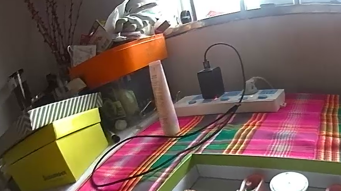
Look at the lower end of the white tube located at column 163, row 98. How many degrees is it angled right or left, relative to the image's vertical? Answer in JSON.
{"direction": "right", "degrees": 15}
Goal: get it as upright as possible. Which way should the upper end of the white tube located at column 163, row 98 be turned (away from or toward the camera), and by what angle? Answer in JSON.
{"turn": "toward", "degrees": 2}
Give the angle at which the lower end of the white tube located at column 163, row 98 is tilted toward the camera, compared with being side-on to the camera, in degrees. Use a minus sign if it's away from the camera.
-10
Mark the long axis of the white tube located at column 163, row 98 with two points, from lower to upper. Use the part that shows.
column 173, row 135 and column 154, row 61
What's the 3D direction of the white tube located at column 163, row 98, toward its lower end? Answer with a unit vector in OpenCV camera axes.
x=0.27, y=0.95, z=0.16
